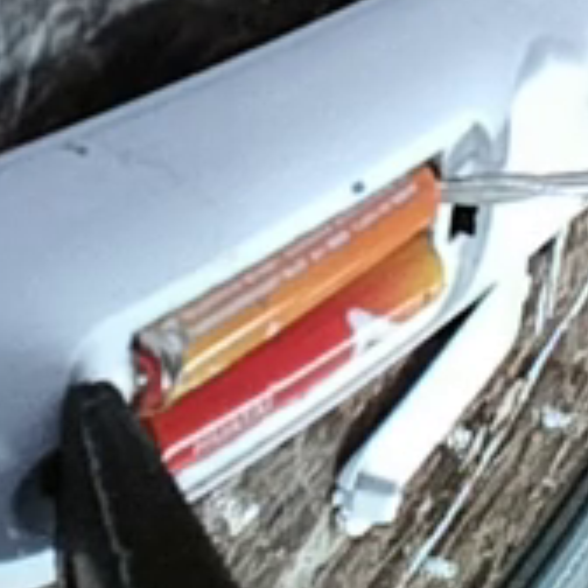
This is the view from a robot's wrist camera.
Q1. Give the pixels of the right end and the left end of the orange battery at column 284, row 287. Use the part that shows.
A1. column 439, row 183 and column 123, row 382

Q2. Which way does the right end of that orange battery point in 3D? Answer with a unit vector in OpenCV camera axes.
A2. [0.67, -0.42, 0.61]

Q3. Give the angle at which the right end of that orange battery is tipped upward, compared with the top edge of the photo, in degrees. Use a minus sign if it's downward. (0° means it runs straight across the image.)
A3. 32

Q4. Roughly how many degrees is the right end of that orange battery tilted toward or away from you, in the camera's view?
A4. 39° away from me

